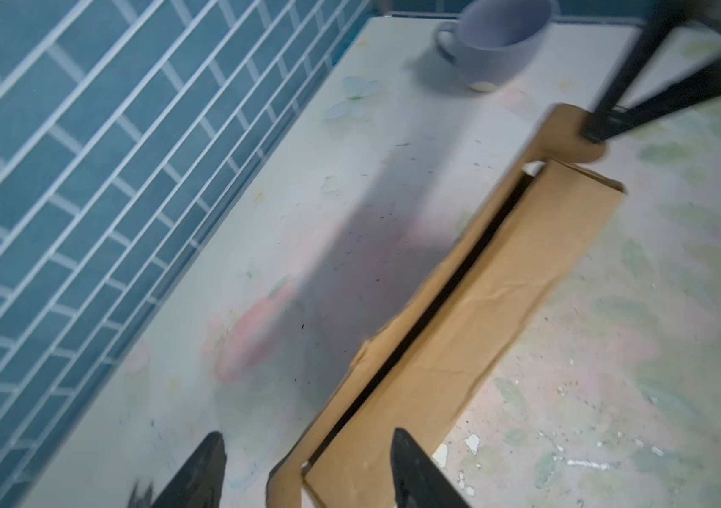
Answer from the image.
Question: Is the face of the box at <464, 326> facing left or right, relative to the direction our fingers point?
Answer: left

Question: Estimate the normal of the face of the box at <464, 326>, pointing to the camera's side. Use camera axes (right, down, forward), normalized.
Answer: (-0.04, -0.34, -0.94)

